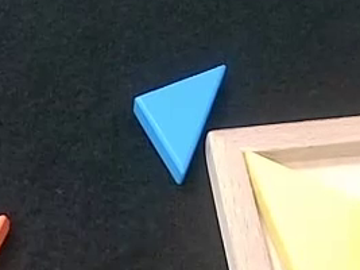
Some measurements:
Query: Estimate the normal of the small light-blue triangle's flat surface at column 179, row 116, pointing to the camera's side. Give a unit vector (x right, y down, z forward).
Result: [0.13, -0.59, -0.79]
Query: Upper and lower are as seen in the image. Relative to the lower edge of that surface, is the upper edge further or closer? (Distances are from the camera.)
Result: Further
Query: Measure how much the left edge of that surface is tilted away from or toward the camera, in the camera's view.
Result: Toward by 9°
